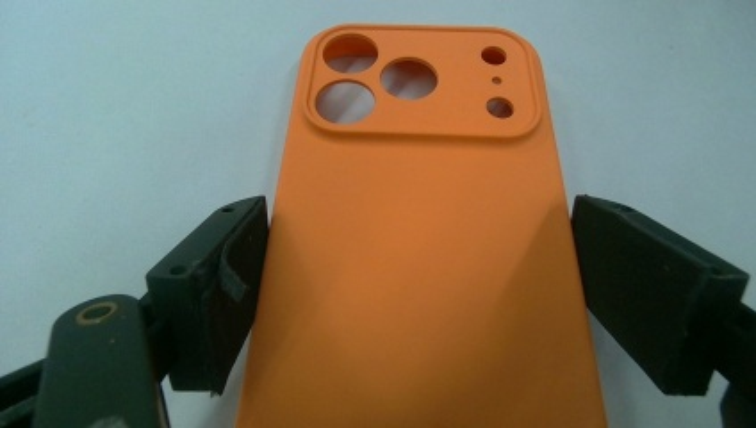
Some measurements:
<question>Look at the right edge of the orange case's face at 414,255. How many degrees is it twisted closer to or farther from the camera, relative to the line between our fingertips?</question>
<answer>Closer by 2°.</answer>
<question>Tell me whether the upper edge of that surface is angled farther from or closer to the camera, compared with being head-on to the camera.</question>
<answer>Farther.</answer>
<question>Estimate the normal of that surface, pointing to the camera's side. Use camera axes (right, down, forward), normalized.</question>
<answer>(-0.03, -0.40, -0.92)</answer>
